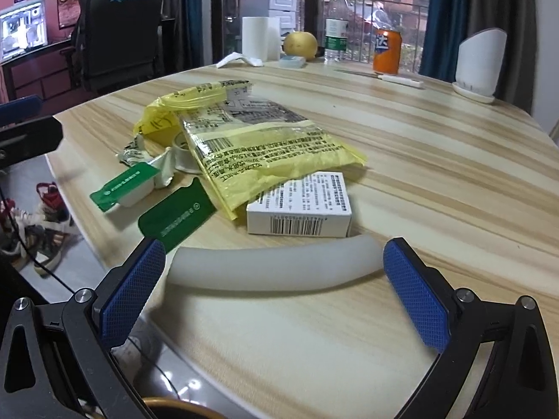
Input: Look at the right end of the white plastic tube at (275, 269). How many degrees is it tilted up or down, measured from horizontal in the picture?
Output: 3 deg up
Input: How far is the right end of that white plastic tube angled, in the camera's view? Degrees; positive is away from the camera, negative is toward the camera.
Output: 3
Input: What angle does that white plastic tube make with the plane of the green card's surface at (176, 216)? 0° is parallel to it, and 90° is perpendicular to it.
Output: 47 deg
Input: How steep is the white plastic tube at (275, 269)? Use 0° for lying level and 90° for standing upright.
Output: 1 deg
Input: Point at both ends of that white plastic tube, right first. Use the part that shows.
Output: (383, 257) and (166, 269)
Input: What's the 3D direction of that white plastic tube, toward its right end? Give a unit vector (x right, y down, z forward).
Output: [1.00, -0.05, 0.07]
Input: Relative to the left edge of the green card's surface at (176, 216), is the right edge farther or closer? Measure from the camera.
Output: farther
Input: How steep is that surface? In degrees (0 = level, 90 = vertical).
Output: 59 deg
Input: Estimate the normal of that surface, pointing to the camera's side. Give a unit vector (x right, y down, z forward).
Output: [0.77, -0.11, -0.62]
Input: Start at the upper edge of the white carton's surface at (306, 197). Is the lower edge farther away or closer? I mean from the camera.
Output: closer
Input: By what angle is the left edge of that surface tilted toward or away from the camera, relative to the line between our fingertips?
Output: 0 deg
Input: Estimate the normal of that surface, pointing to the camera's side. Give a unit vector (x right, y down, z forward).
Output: [0.01, -0.76, -0.65]
